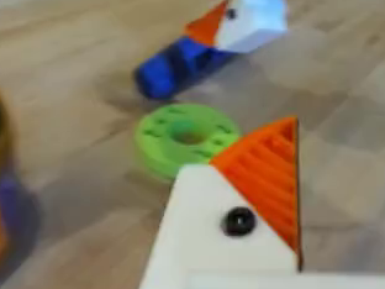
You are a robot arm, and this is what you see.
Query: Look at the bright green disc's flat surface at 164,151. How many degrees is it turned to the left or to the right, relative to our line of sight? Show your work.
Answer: Normal (right, down, forward): [0.04, -0.69, -0.73]
Result: 0°
